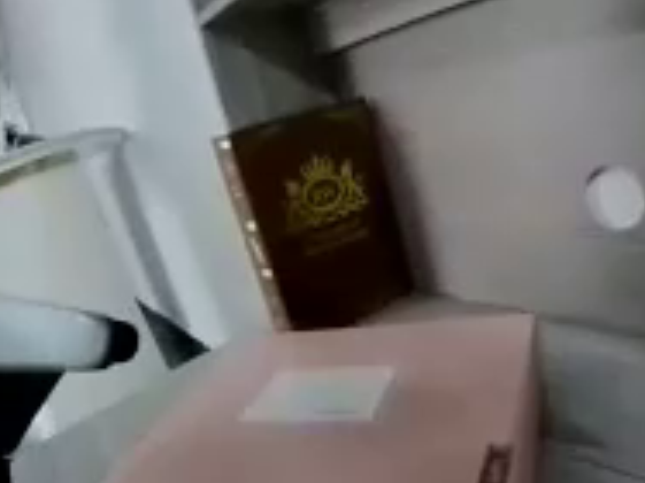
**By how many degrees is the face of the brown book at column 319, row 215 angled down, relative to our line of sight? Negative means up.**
2

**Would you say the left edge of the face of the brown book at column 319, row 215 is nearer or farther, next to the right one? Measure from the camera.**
Nearer.

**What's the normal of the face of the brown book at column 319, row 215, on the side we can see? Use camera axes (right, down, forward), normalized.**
(0.48, 0.07, -0.87)

